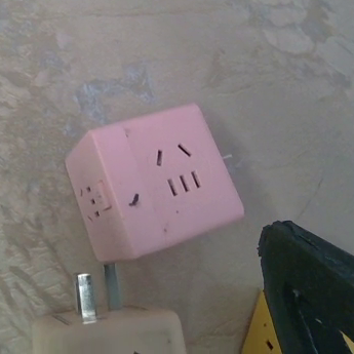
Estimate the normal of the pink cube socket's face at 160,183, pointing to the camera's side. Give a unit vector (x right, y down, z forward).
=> [0.44, -0.24, -0.87]
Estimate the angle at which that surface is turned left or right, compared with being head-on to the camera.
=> right by 25°
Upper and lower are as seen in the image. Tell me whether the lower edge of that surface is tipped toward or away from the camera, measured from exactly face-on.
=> toward the camera
